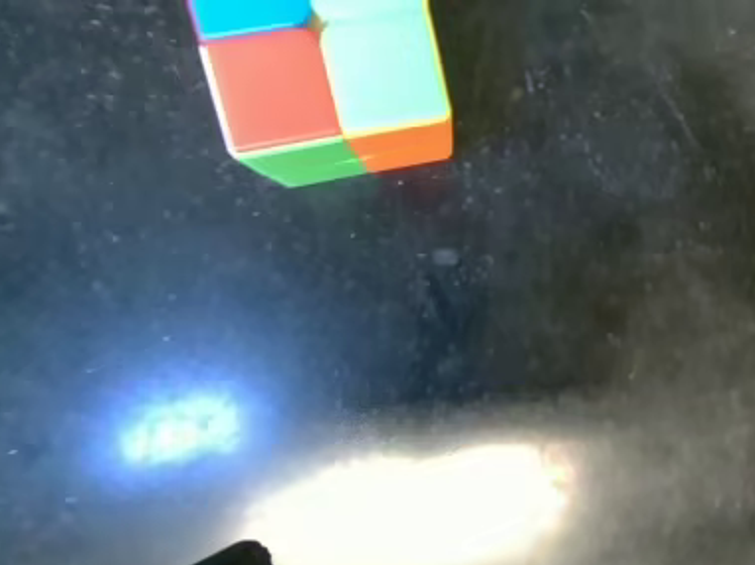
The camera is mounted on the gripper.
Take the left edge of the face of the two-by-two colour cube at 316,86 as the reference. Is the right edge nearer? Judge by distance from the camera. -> Yes.
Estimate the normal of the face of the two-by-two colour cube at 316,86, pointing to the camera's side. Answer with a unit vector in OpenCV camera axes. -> (-0.12, -0.02, -0.99)
